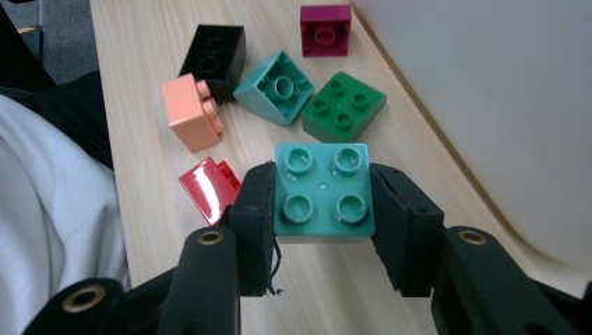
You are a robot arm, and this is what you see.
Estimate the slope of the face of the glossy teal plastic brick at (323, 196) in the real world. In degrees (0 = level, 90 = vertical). 2 deg
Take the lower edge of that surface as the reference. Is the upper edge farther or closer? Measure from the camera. farther
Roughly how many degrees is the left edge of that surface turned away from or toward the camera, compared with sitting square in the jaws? 3 deg away from the camera
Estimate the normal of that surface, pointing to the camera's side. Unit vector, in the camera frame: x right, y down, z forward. (-0.04, -0.40, -0.92)
